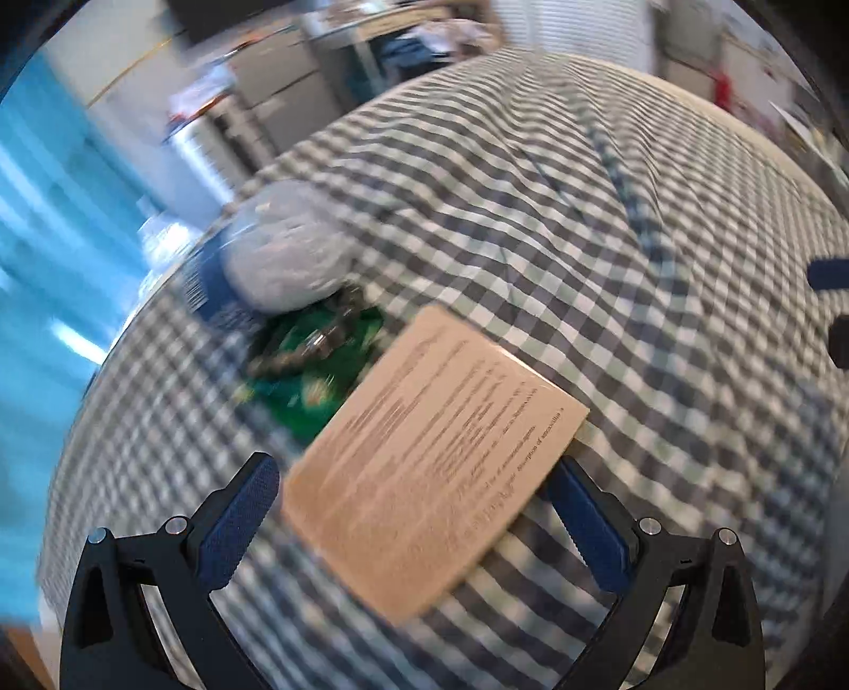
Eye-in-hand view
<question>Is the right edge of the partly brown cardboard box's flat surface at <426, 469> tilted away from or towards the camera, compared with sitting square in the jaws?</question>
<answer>Towards the camera.</answer>
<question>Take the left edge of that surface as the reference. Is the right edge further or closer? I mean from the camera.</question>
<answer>Closer.</answer>
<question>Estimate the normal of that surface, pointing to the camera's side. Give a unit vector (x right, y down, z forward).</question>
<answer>(-0.17, -0.37, -0.91)</answer>
